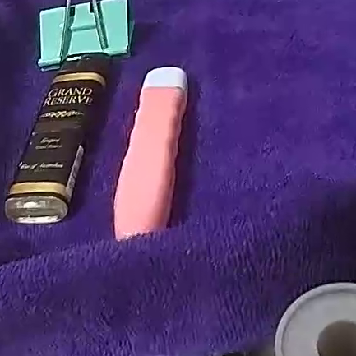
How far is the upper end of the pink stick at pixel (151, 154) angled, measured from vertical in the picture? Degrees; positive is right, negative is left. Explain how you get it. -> Ends: upper (170, 66); lower (137, 243)
Result: 10
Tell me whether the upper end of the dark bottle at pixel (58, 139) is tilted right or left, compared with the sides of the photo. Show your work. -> Ends: upper (93, 52); lower (29, 228)
Result: right
